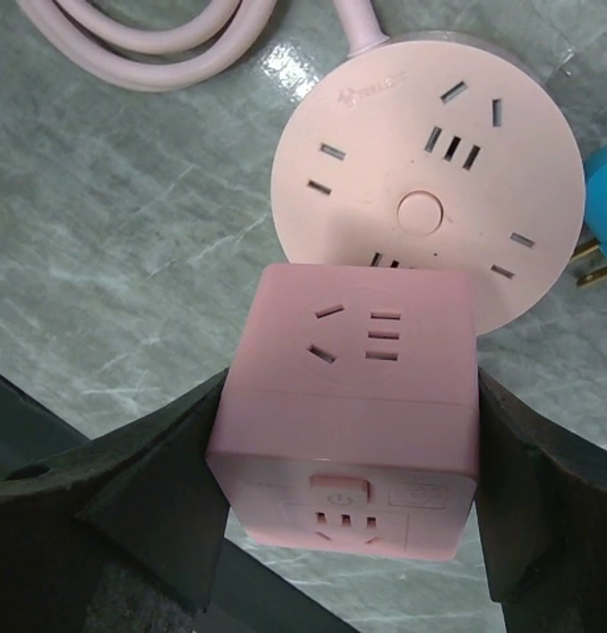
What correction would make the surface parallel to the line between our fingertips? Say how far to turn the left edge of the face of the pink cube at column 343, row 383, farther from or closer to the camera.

turn it 2° closer to the camera

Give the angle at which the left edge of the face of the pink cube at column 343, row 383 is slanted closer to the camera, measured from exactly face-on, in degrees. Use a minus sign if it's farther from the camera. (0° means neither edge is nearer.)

-6

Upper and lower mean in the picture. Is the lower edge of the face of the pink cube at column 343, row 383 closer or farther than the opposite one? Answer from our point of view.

closer

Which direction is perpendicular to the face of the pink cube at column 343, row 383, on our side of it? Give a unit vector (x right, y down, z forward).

[-0.14, -0.64, -0.75]

